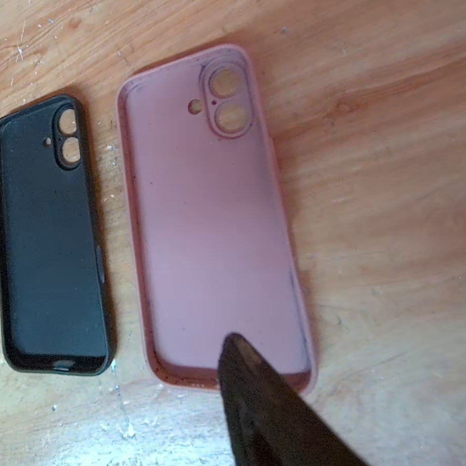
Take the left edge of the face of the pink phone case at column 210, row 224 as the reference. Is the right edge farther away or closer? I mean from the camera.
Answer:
Closer.
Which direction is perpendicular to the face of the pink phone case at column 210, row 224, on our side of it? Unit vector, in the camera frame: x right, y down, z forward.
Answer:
x=-0.11, y=0.03, z=-0.99
